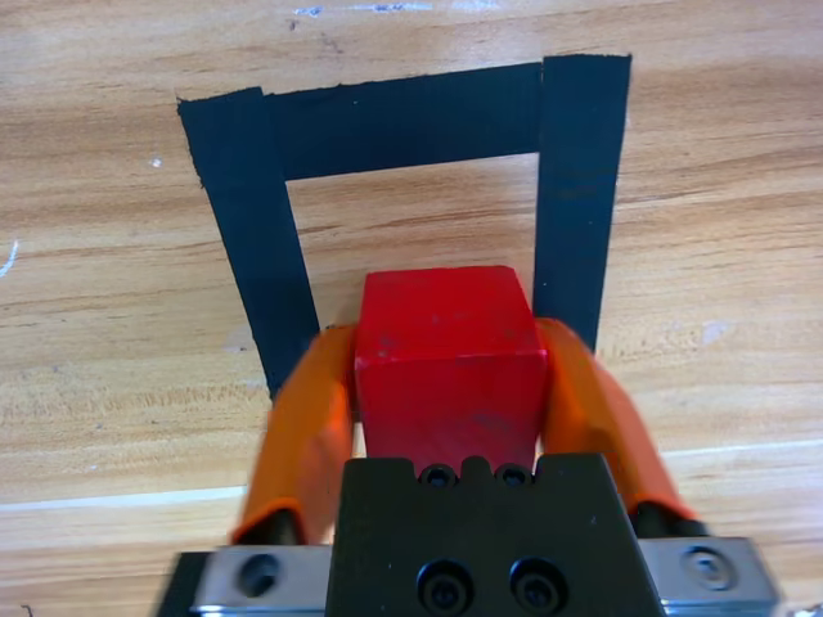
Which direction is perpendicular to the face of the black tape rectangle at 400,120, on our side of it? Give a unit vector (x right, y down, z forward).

(0.02, 0.52, -0.85)

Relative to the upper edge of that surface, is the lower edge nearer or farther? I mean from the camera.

farther

